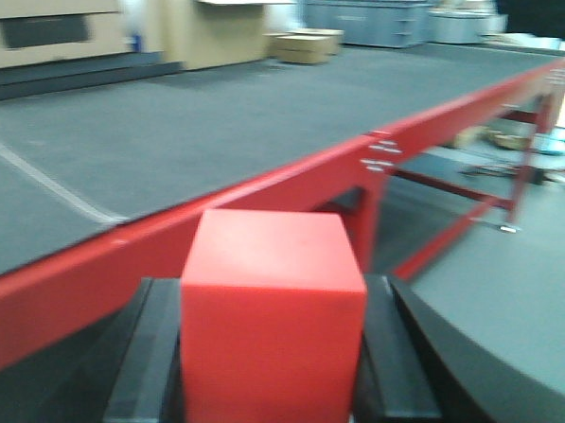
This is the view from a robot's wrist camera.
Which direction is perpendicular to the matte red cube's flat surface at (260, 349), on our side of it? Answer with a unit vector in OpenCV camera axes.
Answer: x=0.11, y=0.39, z=-0.91
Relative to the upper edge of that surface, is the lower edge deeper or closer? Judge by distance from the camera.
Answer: Deeper.
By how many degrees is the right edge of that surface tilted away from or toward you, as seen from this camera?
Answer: Away from me by 5 degrees.
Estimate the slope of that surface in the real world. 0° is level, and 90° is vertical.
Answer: 86 degrees.
